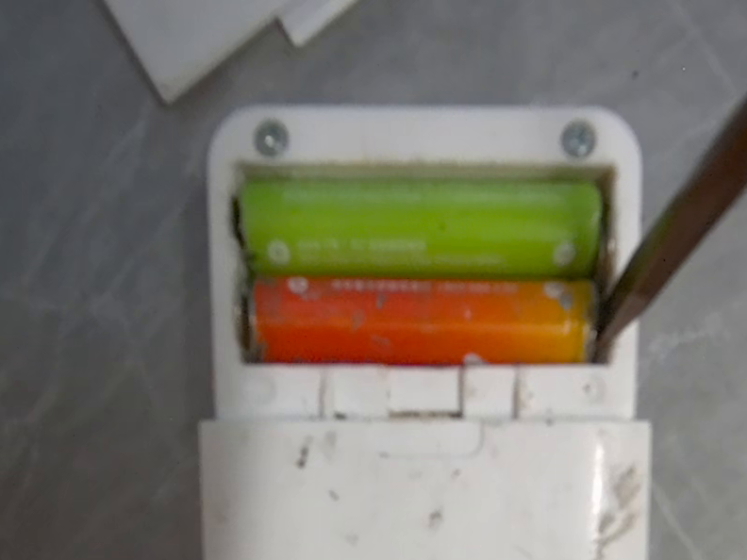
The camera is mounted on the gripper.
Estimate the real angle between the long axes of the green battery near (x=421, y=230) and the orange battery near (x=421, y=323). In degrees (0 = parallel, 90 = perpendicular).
3 degrees
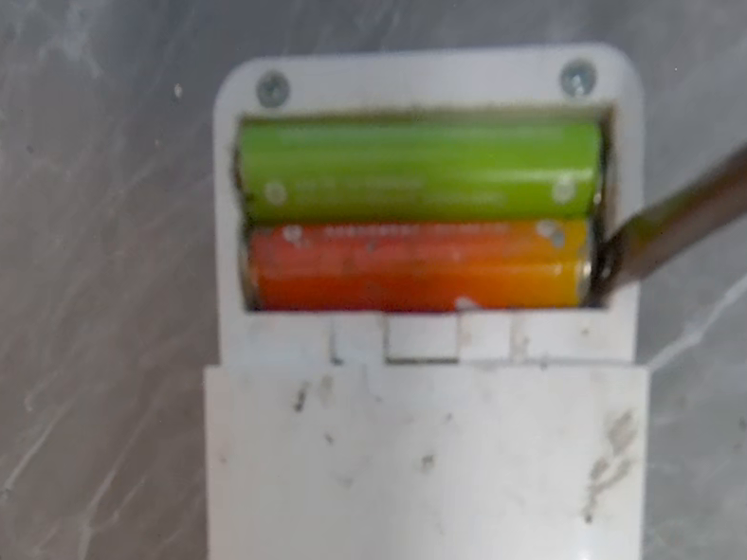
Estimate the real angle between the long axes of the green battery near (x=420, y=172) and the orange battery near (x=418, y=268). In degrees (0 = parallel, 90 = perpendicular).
2 degrees
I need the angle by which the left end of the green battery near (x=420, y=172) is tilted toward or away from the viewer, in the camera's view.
Away by 7 degrees
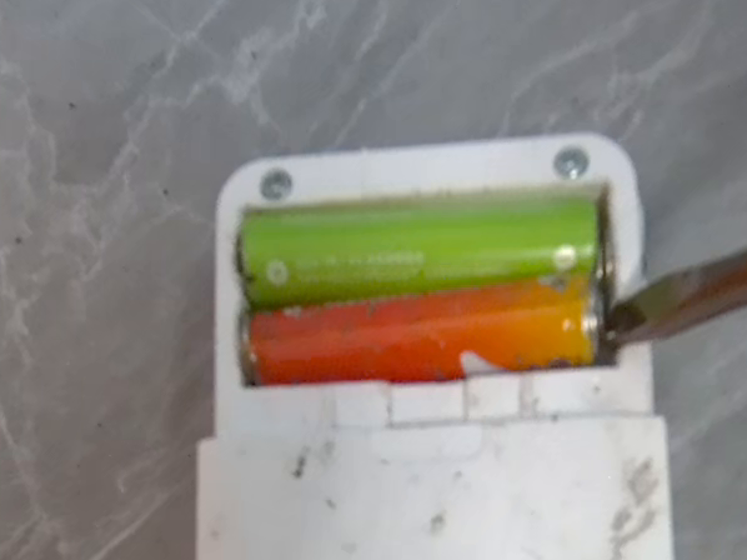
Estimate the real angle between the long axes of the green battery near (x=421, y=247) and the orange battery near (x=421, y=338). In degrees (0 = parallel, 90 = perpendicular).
2 degrees
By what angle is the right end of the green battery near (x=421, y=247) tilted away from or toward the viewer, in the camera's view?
Toward by 4 degrees
